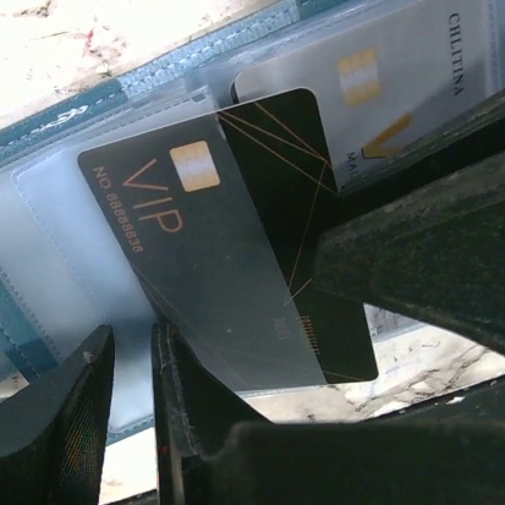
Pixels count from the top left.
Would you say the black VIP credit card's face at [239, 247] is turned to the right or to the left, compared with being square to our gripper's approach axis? Left.
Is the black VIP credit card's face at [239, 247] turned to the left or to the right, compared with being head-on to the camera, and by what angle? 2° left.
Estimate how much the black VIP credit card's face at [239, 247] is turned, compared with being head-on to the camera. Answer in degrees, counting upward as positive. -33
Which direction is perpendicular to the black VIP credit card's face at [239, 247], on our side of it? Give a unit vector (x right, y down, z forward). x=-0.01, y=0.55, z=-0.83
